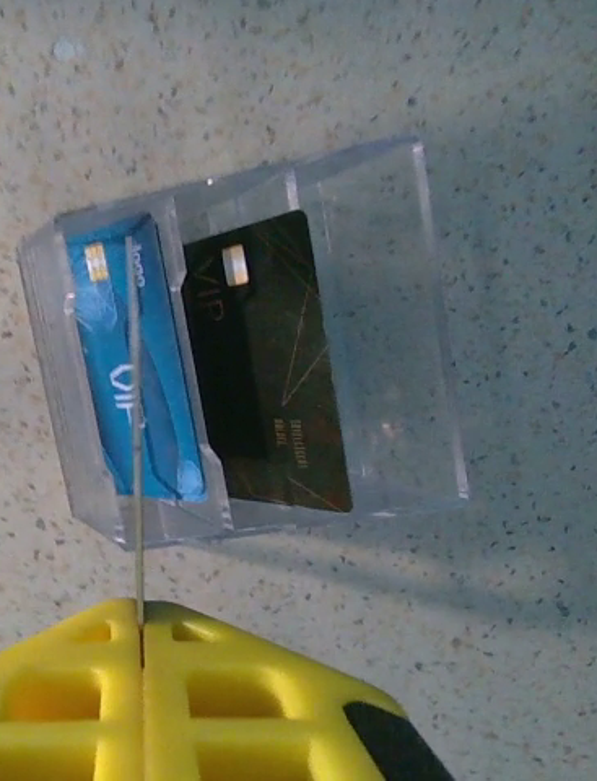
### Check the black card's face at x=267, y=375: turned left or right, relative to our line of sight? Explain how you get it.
Normal (right, down, forward): x=-0.46, y=0.21, z=-0.86
Result: left

